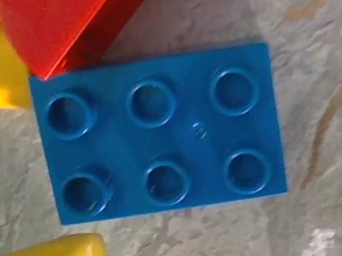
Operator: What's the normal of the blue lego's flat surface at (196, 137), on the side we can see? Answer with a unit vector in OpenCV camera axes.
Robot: x=-0.08, y=0.26, z=-0.96
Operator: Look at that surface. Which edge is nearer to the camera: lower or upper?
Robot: the upper edge
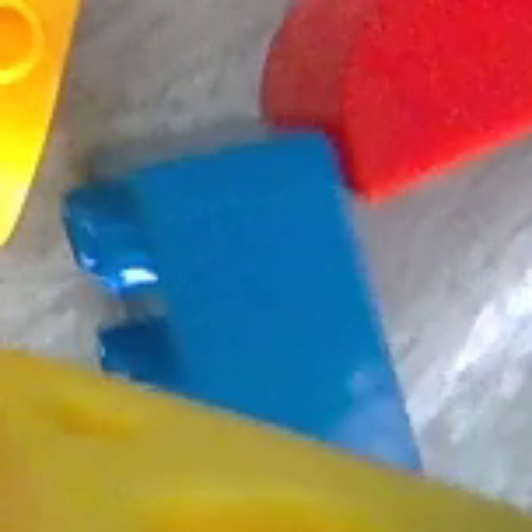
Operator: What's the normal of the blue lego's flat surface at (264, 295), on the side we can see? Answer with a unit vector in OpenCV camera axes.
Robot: x=0.24, y=0.14, z=-0.96
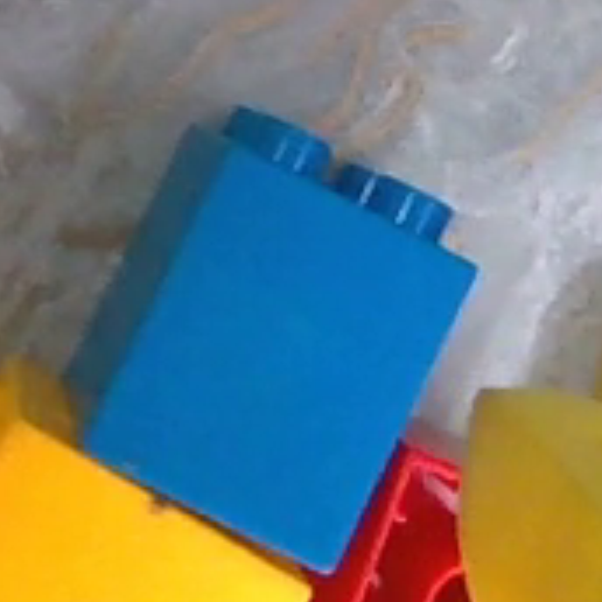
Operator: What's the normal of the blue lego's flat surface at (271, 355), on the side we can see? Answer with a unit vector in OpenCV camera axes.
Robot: x=0.23, y=0.19, z=-0.96
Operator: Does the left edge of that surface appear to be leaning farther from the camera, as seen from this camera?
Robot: no
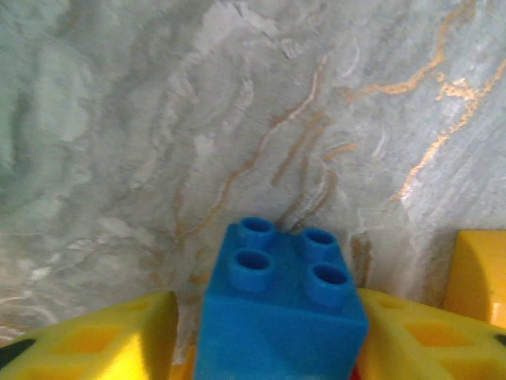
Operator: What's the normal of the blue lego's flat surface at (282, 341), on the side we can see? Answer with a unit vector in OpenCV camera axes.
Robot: x=-0.04, y=0.34, z=-0.94
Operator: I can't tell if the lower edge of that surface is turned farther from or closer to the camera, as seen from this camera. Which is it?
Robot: farther from the camera
